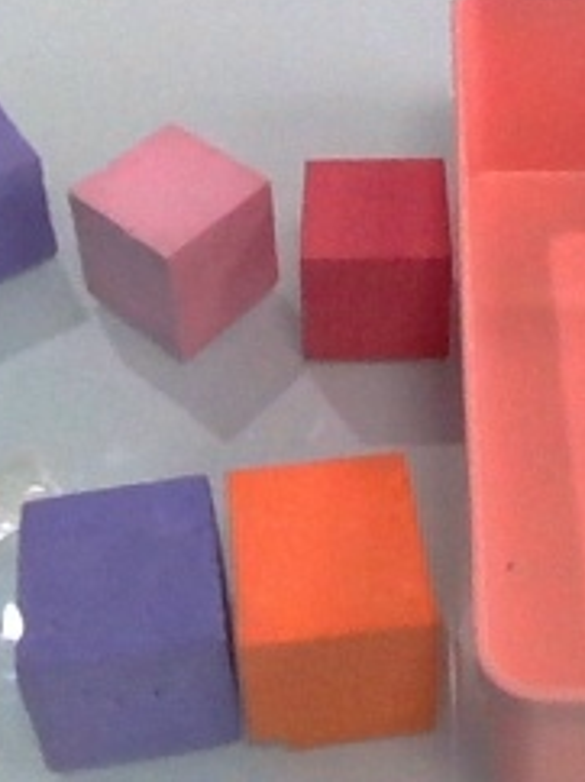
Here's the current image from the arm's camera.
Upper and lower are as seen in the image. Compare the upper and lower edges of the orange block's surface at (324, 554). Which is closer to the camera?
The lower edge.
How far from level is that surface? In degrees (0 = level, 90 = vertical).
5 degrees.
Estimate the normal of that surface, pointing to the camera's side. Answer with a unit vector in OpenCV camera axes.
(-0.06, -0.60, -0.80)
